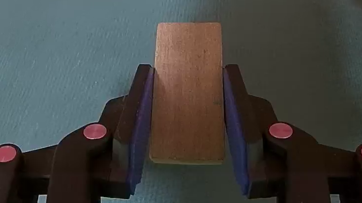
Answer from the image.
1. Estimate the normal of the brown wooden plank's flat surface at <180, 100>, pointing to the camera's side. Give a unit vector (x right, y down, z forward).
(-0.06, -0.28, -0.96)
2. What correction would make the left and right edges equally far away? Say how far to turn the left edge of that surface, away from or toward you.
turn it 4° toward me
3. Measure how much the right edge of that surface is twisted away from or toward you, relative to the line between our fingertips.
3° toward
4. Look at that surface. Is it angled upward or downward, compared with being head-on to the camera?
up
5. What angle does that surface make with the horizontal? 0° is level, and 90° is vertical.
10°
